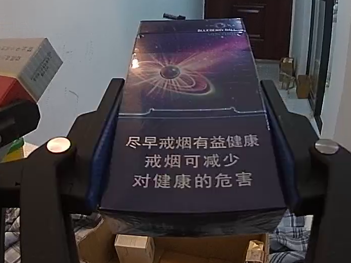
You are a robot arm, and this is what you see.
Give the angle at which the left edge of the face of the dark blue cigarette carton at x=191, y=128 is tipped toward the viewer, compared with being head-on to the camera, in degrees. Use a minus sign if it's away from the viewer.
-1
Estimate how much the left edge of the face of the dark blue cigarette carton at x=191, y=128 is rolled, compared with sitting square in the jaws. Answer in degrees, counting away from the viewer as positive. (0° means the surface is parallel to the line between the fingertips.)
2
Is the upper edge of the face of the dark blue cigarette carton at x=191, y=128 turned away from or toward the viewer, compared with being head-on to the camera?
away
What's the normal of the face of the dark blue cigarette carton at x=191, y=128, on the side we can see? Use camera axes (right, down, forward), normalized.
x=-0.05, y=-0.65, z=-0.76
